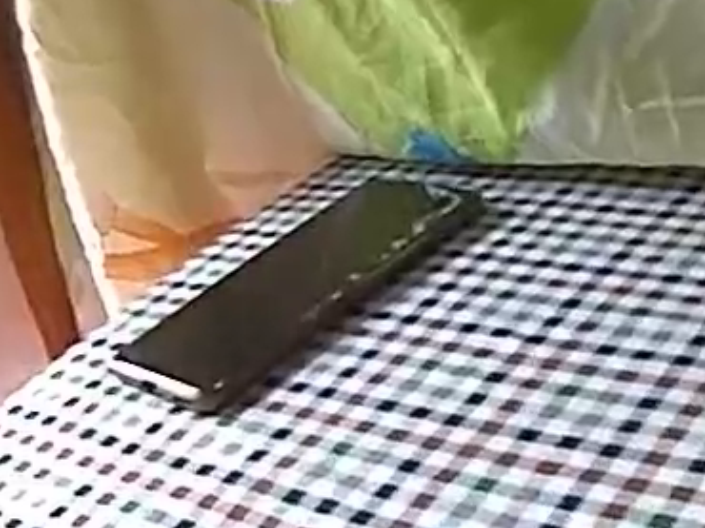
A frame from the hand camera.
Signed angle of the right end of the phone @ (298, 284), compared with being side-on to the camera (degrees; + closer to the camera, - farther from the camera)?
-29
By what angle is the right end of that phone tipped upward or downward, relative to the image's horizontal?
36° upward
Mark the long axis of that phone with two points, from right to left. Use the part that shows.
(462, 171) and (139, 404)
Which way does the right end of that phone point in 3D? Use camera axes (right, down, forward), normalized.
x=0.72, y=-0.48, z=0.51
